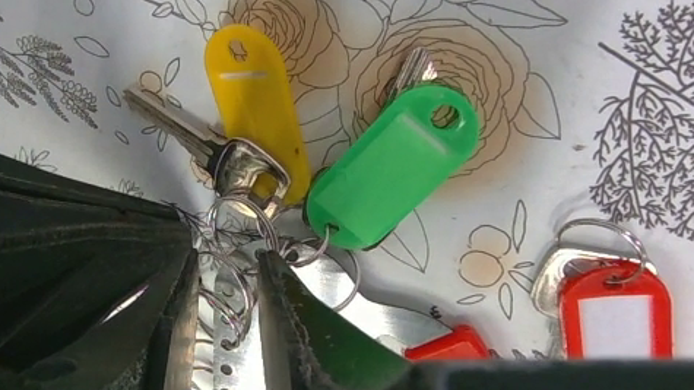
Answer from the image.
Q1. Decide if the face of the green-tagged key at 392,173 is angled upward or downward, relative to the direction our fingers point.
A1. Upward.

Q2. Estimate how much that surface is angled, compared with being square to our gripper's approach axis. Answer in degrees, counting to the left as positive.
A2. 23

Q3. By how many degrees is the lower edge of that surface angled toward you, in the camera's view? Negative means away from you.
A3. -16

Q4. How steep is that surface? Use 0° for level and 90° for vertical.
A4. 5 deg.

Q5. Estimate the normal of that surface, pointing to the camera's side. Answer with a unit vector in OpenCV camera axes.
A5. [-0.16, 0.31, -0.94]

